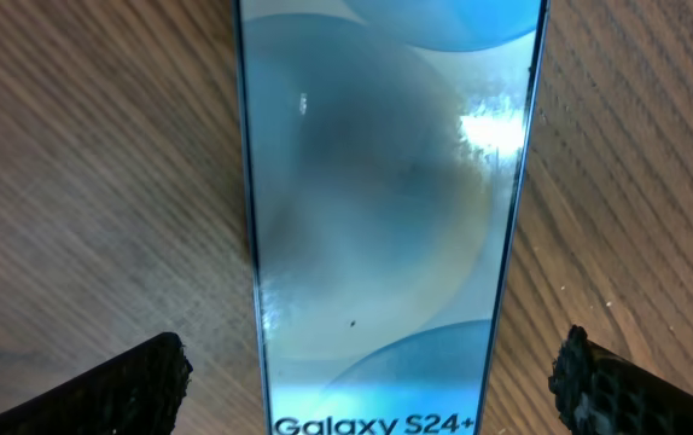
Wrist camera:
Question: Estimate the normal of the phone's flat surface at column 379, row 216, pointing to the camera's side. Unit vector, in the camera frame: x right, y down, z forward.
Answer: (0.01, 0.33, -0.94)

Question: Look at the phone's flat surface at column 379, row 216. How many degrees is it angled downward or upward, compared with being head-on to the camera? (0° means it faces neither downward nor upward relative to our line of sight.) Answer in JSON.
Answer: {"direction": "down", "degrees": 19}

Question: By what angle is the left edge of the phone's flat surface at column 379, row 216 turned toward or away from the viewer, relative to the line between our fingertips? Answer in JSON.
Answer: {"direction": "toward", "degrees": 5}

